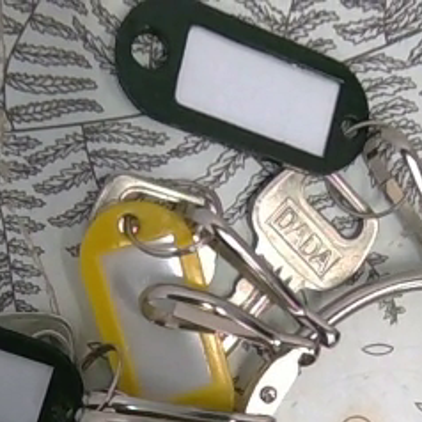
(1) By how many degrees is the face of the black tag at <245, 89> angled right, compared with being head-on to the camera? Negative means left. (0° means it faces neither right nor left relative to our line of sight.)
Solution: 13
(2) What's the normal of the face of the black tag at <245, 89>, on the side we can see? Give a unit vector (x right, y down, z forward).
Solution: (0.17, -0.07, -0.98)
